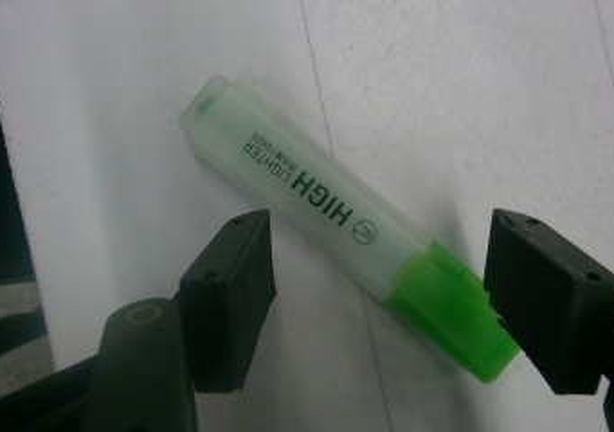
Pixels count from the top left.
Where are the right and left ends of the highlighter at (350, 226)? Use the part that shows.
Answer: (509, 361) and (196, 94)
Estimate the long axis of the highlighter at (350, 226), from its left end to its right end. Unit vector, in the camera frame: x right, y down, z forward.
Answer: x=0.74, y=0.65, z=-0.17
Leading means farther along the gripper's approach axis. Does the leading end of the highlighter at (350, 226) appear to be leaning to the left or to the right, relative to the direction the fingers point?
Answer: to the left
